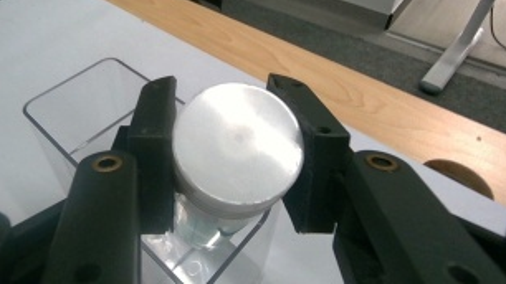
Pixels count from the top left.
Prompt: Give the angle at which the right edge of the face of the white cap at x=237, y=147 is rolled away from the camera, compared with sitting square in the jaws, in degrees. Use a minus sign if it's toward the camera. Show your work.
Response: Normal (right, down, forward): (0.15, -0.37, -0.92)
Line between the fingertips: (0.98, -0.01, 0.18)
Result: -1

